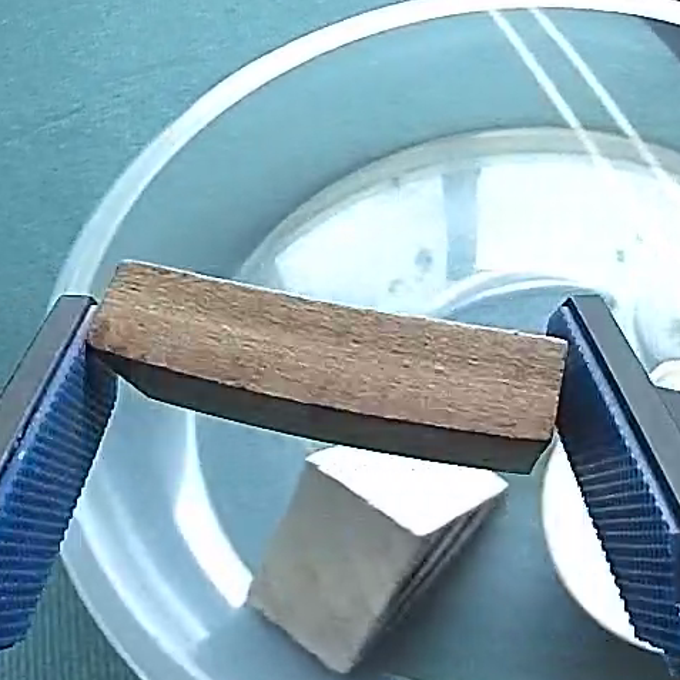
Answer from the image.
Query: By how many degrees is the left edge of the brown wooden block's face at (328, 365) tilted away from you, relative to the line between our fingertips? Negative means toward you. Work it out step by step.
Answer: Normal (right, down, forward): (-0.09, -0.41, -0.91)
Line between the fingertips: (1.00, 0.00, 0.01)
Result: 5
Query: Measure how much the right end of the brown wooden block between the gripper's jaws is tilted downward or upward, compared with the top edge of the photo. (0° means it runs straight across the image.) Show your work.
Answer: Ends: right (556, 413); left (93, 315)
Result: down by 12 deg
